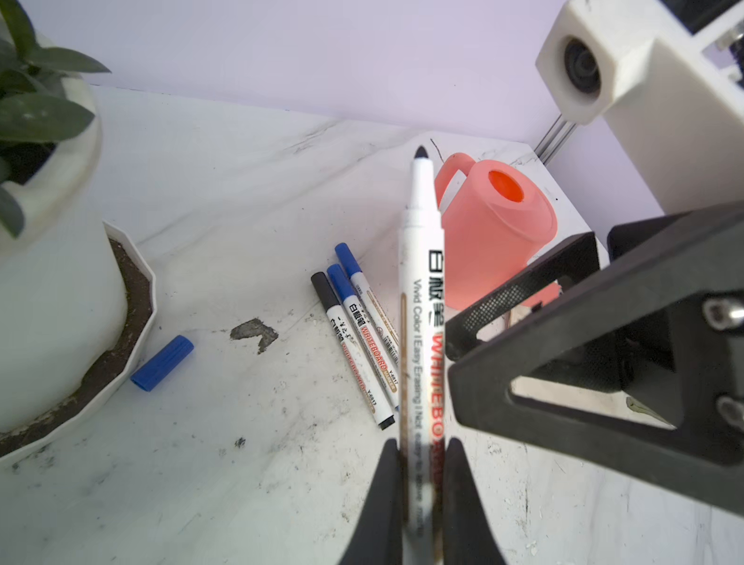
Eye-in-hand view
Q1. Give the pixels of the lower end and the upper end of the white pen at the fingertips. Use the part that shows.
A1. (x=424, y=564) and (x=421, y=147)

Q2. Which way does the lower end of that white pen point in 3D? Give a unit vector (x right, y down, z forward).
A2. x=-0.01, y=0.99, z=-0.10

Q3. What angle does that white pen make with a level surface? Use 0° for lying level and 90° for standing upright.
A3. 27°

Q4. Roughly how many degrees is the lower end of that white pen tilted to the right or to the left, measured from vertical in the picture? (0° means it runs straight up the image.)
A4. 0°

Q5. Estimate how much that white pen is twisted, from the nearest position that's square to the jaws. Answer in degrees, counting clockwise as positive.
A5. 0

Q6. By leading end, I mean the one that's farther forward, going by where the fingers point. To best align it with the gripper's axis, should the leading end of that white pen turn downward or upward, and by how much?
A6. turn it down by 57°

